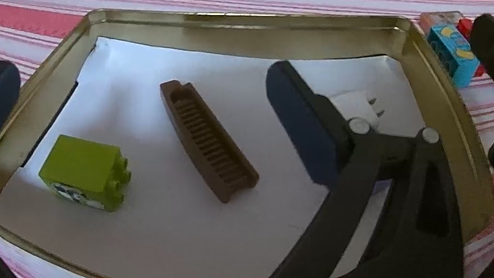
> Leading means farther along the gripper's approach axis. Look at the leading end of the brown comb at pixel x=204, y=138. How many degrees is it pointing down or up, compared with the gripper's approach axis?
8° up.
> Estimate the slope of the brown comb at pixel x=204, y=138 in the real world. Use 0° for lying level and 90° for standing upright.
4°.
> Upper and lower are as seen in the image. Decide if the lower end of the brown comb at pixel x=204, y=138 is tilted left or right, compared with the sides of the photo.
Right.
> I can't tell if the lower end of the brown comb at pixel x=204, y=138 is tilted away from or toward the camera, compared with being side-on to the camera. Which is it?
Toward the camera.
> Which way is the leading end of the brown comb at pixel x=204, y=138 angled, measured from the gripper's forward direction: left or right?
Left.
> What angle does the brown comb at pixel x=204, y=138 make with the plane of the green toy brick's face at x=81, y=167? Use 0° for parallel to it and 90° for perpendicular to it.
0°.
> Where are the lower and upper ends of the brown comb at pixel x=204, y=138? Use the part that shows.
x=240, y=195 and x=168, y=79
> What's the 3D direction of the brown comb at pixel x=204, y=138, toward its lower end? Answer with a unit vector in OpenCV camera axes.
[0.54, 0.74, -0.40]
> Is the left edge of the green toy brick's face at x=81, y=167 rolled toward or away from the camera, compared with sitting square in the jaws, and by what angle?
7° away from the camera.
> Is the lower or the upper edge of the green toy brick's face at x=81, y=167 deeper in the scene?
The upper edge.
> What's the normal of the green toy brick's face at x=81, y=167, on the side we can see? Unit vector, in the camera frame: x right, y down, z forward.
[0.11, -0.53, -0.84]
